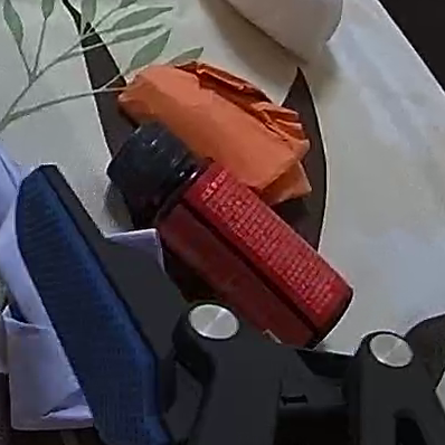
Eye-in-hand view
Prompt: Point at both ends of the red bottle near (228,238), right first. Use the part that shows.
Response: (330,331) and (122,147)

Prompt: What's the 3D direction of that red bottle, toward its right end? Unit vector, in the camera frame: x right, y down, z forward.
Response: (0.77, 0.64, -0.06)

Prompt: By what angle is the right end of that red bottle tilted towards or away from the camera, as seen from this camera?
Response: towards by 2 deg

